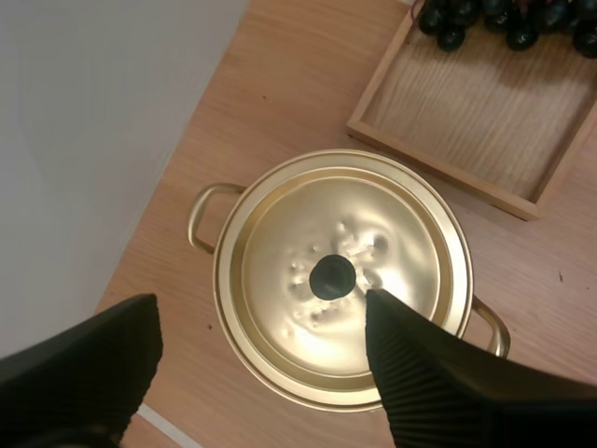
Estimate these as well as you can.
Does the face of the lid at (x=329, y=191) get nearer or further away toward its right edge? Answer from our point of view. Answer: nearer
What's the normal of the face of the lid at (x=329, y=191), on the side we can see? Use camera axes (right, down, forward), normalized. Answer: x=-0.23, y=-0.05, z=-0.97
